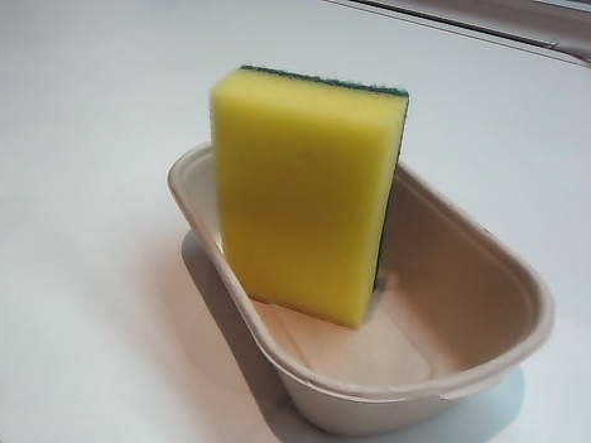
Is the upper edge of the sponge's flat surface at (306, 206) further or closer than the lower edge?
closer

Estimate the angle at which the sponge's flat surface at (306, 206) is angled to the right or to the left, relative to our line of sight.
24° left

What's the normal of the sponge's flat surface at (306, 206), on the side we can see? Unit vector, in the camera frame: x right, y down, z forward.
[-0.36, 0.55, -0.75]

